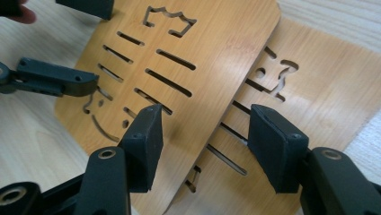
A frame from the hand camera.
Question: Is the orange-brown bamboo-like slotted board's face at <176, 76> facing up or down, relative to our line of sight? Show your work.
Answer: Normal (right, down, forward): x=-0.38, y=-0.16, z=-0.91
Result: up

